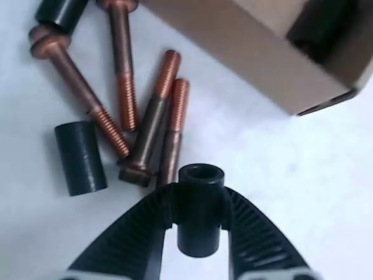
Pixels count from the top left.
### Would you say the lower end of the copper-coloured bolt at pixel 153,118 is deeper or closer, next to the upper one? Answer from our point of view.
Closer

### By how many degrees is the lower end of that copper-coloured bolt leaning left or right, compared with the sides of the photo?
18 degrees left

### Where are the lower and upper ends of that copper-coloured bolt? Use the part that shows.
131,183 and 174,51

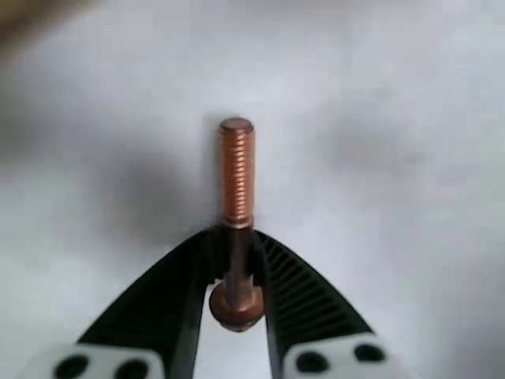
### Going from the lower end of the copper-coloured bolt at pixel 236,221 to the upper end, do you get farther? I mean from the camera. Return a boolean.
False

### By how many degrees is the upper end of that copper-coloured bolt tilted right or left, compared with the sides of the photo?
1 degree left

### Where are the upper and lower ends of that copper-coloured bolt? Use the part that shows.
234,118 and 238,331

